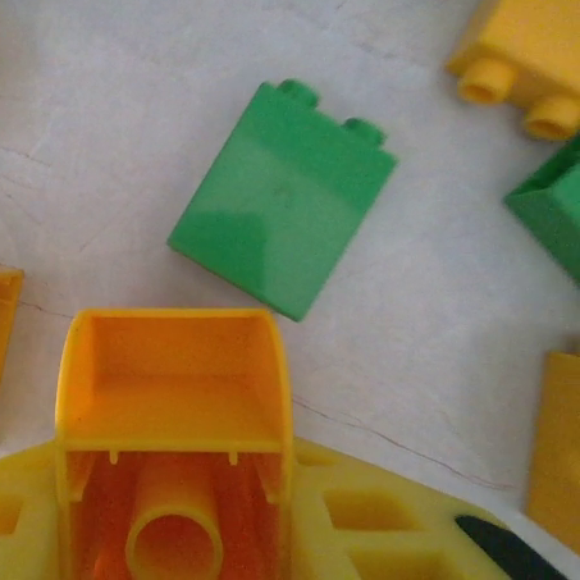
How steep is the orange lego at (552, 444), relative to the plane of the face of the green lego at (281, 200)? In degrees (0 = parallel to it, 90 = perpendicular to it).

1 degree.

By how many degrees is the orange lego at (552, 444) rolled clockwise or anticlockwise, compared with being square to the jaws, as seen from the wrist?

9 degrees clockwise.

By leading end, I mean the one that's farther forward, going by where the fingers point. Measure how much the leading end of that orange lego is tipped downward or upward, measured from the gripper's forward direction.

64 degrees up.

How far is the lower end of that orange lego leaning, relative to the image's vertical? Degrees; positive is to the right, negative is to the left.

-7

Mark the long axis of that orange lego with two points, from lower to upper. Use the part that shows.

(541, 540) and (564, 354)

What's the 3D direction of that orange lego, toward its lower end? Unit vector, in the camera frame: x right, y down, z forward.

x=-0.12, y=0.99, z=0.01

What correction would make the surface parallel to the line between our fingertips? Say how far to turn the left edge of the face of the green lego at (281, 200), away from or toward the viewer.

Turn it 3 degrees toward the viewer.

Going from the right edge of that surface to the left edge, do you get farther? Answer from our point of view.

No.

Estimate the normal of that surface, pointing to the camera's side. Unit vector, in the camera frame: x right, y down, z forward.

x=0.18, y=0.05, z=-0.98

